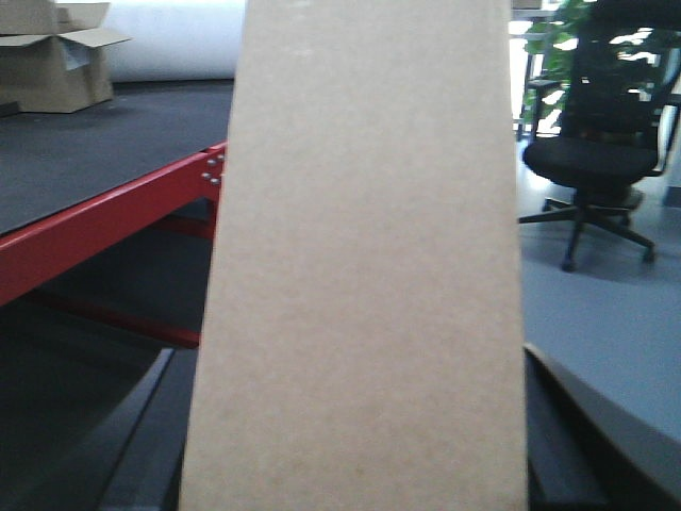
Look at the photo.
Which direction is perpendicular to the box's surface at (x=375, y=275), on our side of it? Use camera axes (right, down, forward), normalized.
(-0.04, -0.19, -0.98)
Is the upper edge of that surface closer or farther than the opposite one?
farther
